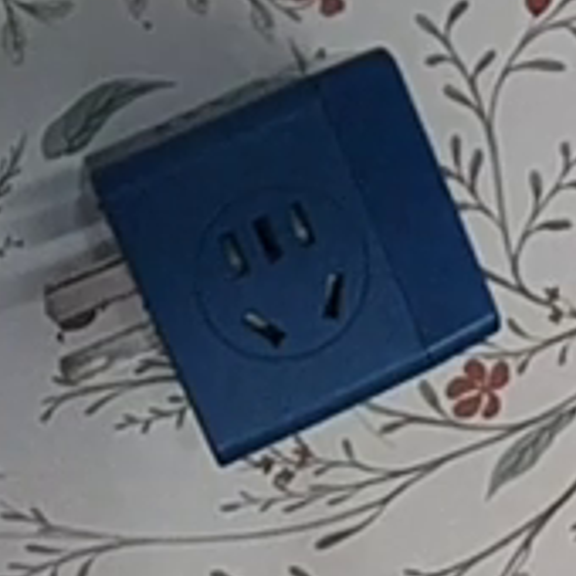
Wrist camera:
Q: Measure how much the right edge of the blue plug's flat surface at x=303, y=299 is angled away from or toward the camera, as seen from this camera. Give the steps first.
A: Normal (right, down, forward): (0.19, 0.14, -0.97)
Result: 12 deg away
